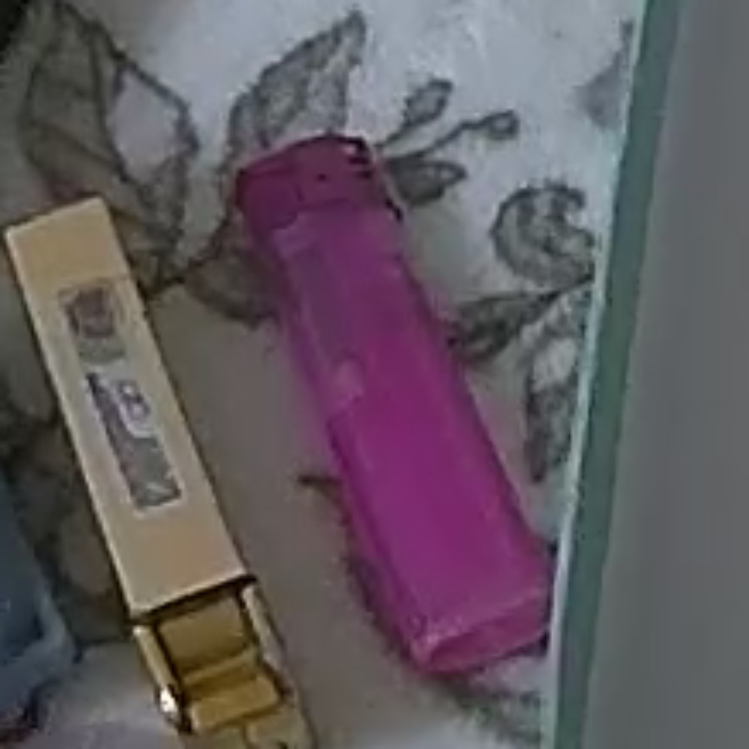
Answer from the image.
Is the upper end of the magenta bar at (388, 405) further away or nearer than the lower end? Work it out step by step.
Ends: upper (286, 143); lower (496, 664)
Axis, lower to upper (right, down, forward): (-0.31, -0.79, 0.52)
Result: further away
